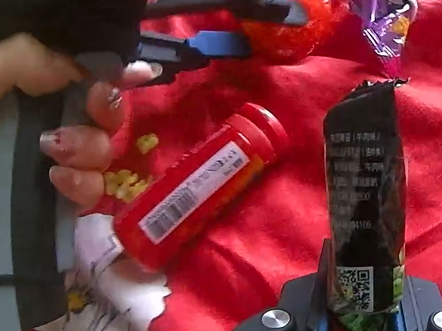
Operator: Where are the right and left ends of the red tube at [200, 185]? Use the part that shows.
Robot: [276, 118] and [128, 254]
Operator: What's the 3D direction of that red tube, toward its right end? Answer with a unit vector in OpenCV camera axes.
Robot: [0.75, -0.64, 0.18]
